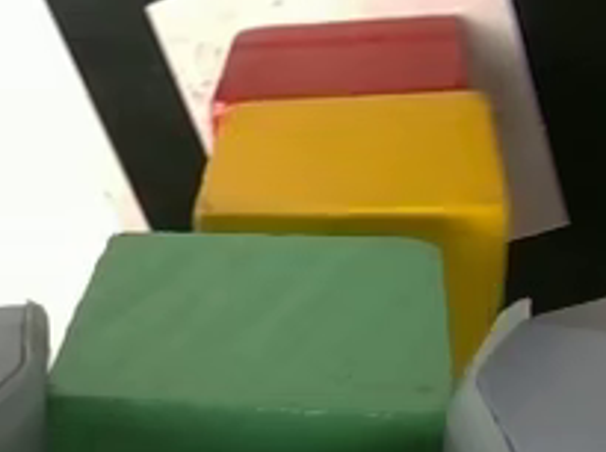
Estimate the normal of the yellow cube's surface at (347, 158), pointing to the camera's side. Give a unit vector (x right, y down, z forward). (-0.05, -0.88, -0.48)
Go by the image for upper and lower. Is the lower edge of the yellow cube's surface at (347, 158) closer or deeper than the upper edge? Closer.
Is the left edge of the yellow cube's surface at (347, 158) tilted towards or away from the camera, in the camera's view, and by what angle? Away by 5 degrees.
